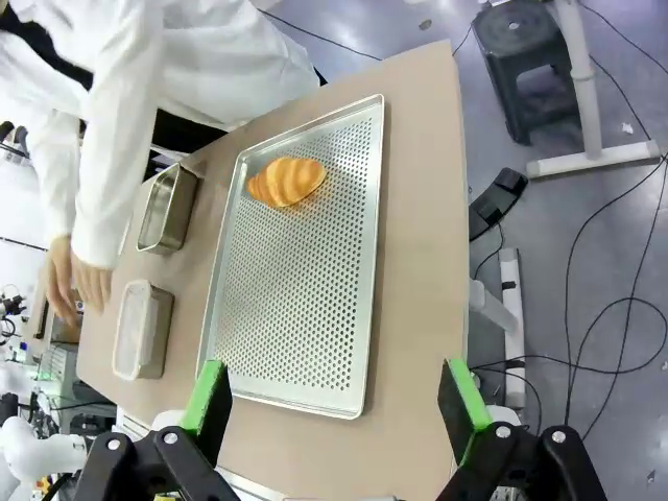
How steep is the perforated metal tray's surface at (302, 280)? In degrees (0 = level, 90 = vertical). 0 deg
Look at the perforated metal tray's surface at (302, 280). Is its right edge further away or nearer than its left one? Nearer
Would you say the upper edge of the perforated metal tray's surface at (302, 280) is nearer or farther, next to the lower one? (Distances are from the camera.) Farther
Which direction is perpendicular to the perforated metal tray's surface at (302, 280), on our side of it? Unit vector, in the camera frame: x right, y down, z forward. [-0.60, -0.31, -0.74]
